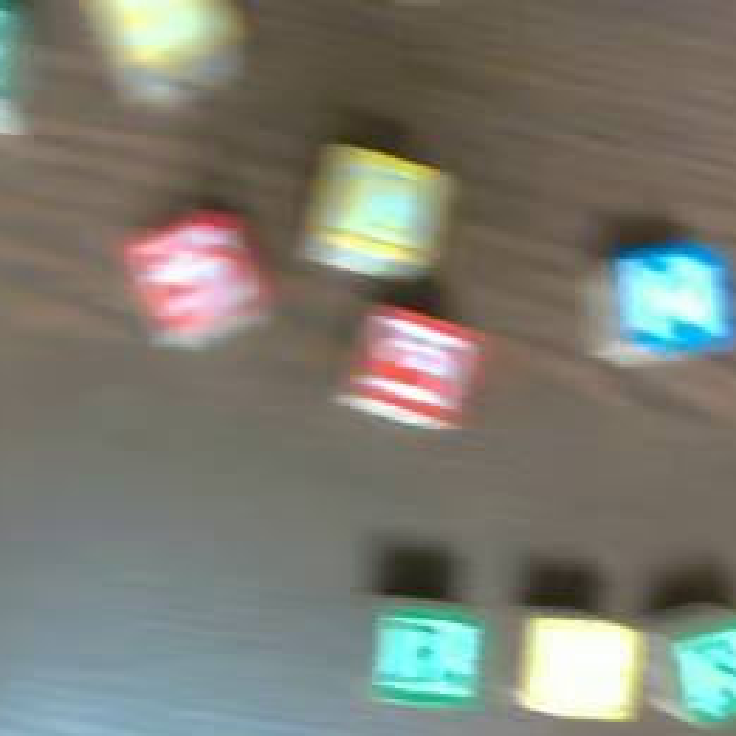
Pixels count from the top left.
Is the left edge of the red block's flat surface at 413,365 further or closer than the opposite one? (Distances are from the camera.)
closer
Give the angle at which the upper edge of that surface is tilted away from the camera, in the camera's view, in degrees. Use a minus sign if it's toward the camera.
6
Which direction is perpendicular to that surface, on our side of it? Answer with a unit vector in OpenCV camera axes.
(0.16, -0.11, -0.98)
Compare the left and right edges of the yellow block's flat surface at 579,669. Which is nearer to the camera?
the left edge
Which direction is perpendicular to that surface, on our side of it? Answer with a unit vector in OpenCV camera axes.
(0.18, -0.09, -0.98)
